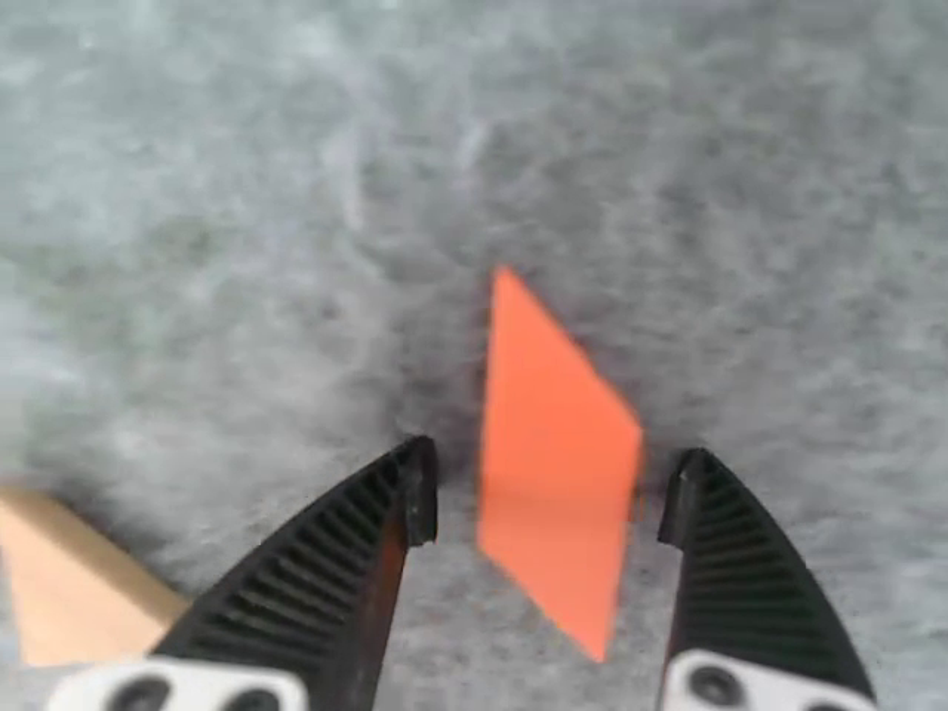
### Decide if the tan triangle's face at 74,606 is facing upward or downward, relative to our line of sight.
Down.

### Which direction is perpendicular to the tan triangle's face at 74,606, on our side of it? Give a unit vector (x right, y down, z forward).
x=0.01, y=0.27, z=-0.96

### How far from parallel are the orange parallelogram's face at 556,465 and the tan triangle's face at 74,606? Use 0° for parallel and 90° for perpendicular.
4°.

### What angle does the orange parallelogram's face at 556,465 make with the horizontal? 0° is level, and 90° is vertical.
3°.

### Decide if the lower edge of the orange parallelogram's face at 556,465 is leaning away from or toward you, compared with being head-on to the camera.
Away.

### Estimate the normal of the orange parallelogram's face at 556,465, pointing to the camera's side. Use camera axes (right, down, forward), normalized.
x=-0.05, y=0.30, z=-0.95

